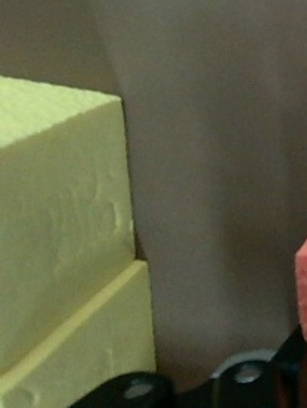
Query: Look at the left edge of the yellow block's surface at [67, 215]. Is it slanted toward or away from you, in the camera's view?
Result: toward
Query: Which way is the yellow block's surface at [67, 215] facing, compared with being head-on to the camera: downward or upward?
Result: down
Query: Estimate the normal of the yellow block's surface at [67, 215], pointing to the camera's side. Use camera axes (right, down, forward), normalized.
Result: x=0.86, y=0.16, z=-0.48
